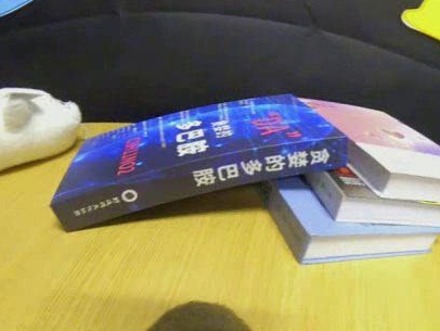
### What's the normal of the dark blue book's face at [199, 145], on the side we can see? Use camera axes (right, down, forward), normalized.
x=-0.20, y=-0.85, z=-0.50

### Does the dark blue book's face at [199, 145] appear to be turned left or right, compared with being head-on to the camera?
left

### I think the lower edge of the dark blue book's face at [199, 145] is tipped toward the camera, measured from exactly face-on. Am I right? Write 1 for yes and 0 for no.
1

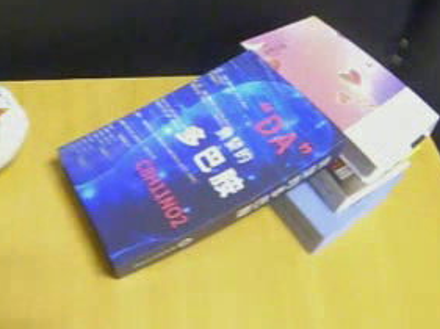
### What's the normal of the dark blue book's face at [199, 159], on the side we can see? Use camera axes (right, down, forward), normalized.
x=0.02, y=-0.52, z=-0.85

